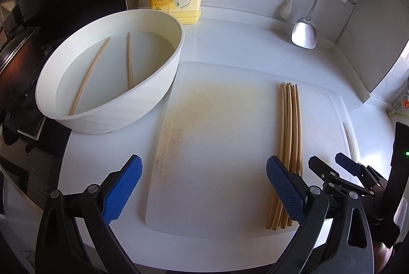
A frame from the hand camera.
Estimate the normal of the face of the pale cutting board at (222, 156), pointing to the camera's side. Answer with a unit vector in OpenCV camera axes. [0.08, -0.39, -0.92]
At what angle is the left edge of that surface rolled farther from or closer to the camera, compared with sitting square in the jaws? closer by 4°
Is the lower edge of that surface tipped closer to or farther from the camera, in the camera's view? closer
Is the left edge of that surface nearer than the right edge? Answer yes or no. yes
